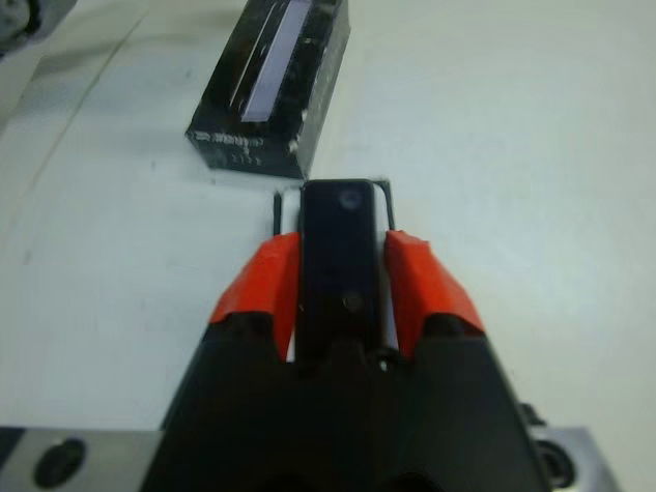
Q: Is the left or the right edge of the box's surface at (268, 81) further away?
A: The left edge
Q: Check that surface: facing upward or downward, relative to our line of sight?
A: Upward
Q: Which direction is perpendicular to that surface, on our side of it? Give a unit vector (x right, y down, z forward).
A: (-0.11, -0.40, -0.91)
